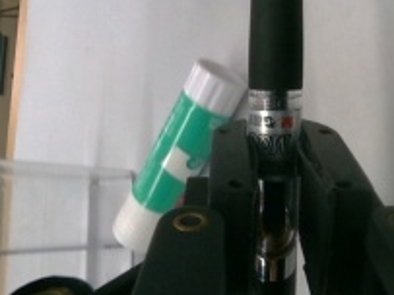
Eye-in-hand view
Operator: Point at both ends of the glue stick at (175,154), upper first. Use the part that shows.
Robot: (226,68) and (122,244)
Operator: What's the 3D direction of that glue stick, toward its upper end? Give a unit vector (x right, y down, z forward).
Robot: (0.48, -0.79, -0.38)
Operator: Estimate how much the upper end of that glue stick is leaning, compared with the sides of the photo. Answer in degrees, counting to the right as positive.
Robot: 30
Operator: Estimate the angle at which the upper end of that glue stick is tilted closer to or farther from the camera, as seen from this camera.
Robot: Closer by 26°.
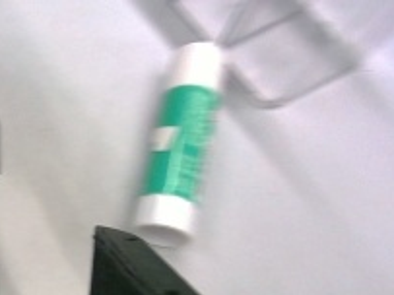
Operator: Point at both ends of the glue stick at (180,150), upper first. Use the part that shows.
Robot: (203,43) and (159,246)
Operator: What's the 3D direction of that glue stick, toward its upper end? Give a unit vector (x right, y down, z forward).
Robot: (0.12, -0.84, 0.53)
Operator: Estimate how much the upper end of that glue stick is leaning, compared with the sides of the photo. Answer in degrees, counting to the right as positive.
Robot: 12
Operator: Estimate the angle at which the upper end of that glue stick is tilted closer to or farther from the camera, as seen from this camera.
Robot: Farther by 33°.
